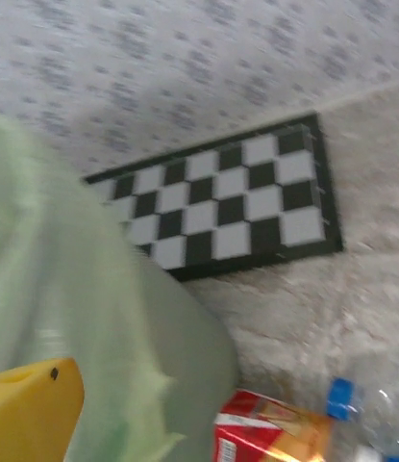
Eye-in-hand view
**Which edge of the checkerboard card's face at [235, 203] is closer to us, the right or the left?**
Right

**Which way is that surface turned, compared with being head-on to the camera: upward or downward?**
Up

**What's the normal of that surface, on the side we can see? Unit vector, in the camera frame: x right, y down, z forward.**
(-0.45, -0.46, -0.77)

